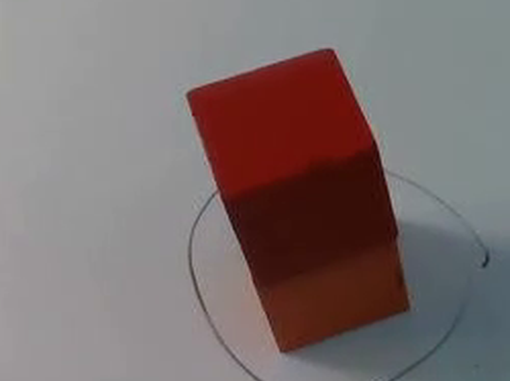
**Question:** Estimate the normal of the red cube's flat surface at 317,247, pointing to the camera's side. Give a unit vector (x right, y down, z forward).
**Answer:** (0.19, 0.75, -0.63)

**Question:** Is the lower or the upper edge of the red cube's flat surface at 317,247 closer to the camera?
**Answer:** upper

